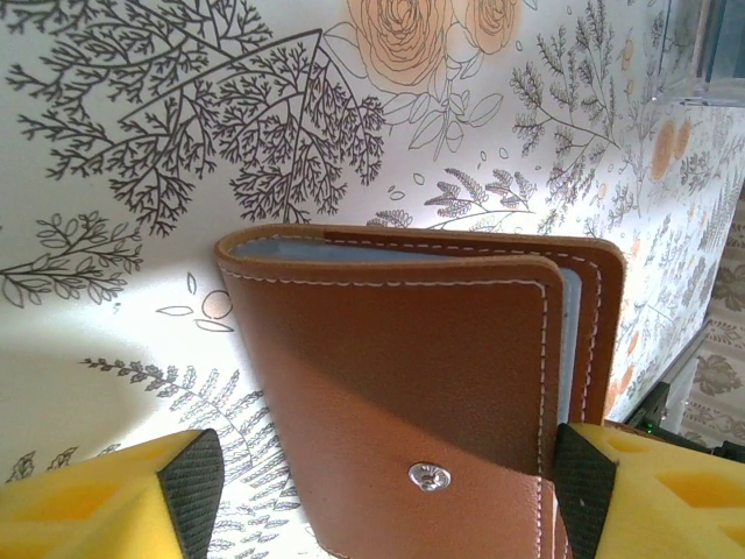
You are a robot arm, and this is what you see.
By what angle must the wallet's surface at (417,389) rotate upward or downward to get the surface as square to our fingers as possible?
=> Turn it 5 degrees up
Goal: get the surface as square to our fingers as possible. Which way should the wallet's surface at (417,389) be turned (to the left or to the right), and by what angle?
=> Turn it 17 degrees right
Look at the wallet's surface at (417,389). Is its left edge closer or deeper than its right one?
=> Deeper
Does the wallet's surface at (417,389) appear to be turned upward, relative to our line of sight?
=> No
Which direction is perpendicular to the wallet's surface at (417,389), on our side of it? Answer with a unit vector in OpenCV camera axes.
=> (-0.30, 0.50, -0.81)
